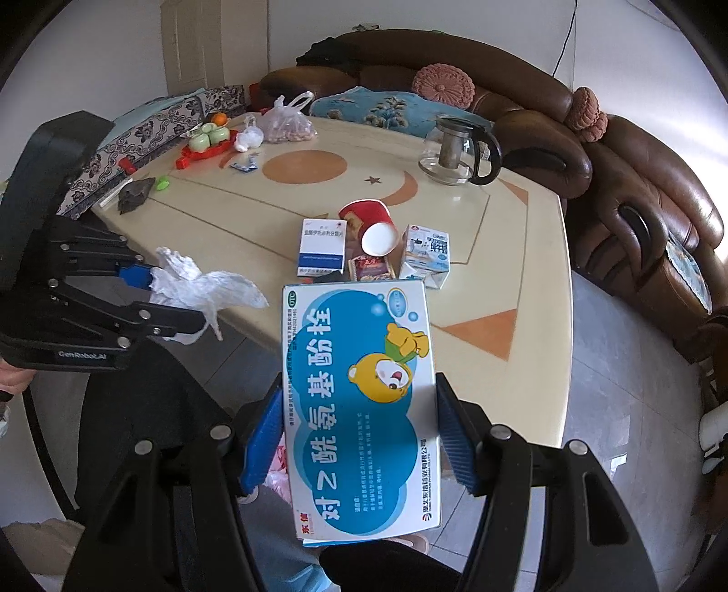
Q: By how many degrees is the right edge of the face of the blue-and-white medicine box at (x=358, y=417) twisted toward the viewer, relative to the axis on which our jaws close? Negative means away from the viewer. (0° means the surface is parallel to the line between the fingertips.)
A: -2
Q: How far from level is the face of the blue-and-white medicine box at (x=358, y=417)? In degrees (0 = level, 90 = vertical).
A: 17 degrees.
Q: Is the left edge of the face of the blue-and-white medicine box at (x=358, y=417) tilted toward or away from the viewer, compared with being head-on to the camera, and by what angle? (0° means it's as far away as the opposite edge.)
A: 2 degrees toward the viewer.
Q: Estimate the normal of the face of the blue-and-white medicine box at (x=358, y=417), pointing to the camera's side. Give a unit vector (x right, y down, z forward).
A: [0.05, -0.37, -0.93]
